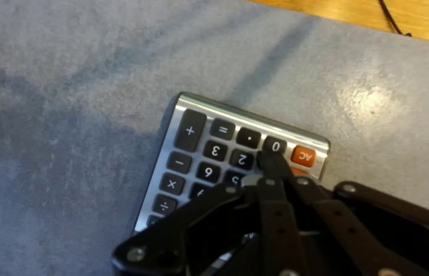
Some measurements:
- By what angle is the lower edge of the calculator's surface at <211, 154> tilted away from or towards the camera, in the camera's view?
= away from the camera by 4°
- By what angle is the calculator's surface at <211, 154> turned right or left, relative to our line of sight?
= left by 1°
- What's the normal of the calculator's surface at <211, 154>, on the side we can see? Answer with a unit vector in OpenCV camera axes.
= [-0.01, 0.00, -1.00]
